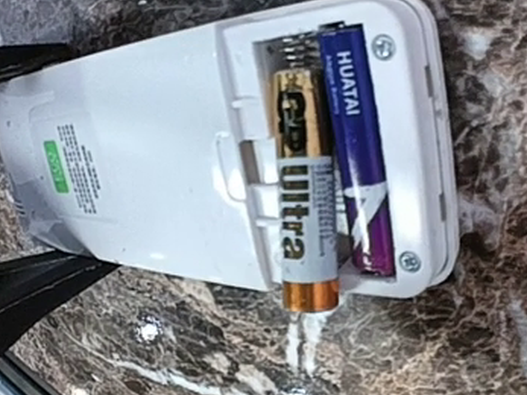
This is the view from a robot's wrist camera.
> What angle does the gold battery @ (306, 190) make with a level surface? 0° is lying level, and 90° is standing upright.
13°
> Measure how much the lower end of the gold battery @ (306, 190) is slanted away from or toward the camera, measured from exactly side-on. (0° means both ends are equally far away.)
away by 7°
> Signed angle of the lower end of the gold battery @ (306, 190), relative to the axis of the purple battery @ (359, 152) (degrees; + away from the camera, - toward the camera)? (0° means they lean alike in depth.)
-10
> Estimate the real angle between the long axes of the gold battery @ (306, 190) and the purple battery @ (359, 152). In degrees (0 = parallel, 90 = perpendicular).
11°
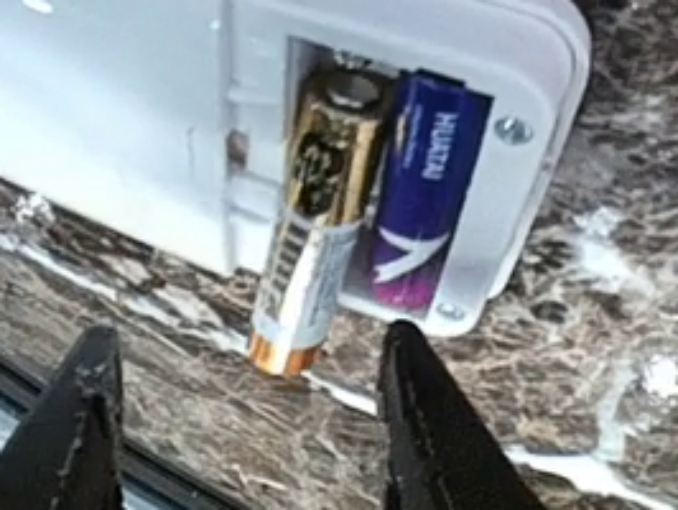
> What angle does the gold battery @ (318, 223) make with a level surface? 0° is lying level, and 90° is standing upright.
11°
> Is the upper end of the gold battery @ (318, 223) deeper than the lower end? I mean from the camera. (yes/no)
no
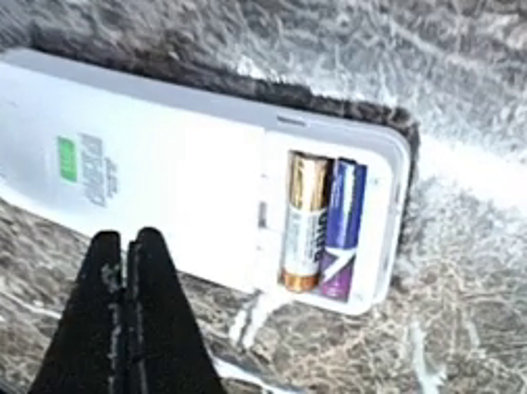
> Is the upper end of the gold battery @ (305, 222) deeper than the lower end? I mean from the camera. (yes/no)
no
